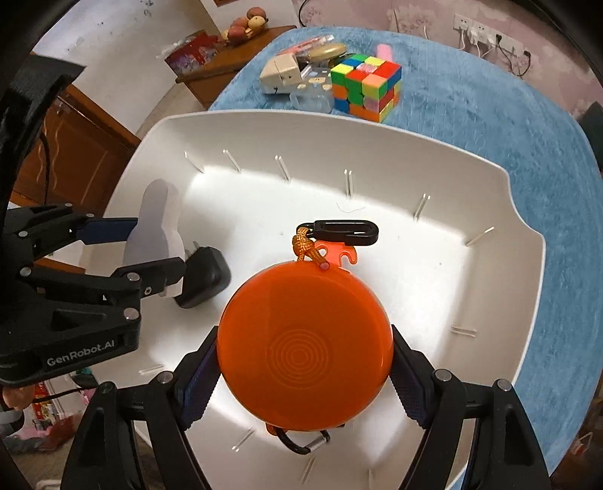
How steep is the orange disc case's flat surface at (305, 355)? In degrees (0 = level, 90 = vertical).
9°
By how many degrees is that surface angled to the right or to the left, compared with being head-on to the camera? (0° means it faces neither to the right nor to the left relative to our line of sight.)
left by 5°
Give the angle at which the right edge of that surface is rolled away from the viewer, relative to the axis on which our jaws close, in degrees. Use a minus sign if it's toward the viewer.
-5
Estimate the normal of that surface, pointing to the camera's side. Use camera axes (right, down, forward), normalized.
(-0.09, -0.23, -0.97)
